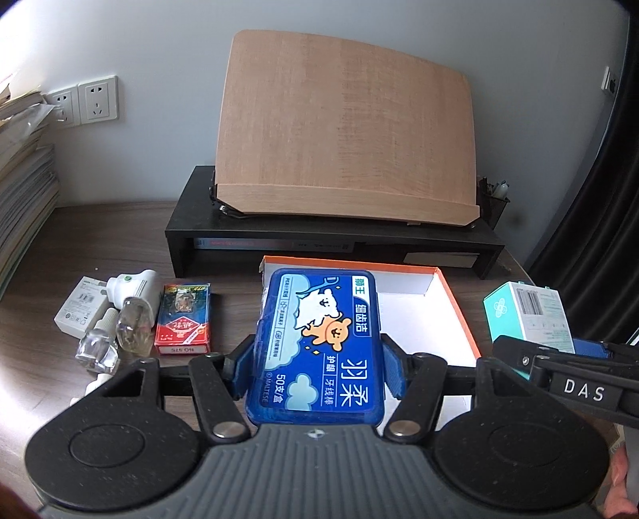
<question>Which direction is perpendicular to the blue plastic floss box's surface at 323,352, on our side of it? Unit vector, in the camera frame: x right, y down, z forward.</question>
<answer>x=0.03, y=-0.70, z=-0.72</answer>
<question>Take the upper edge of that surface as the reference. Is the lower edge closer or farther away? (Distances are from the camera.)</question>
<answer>Closer</answer>
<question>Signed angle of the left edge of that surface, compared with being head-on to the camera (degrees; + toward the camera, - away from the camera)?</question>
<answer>3</answer>
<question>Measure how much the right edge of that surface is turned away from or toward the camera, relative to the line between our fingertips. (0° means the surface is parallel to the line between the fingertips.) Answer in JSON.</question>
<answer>{"direction": "none", "degrees": 0}</answer>
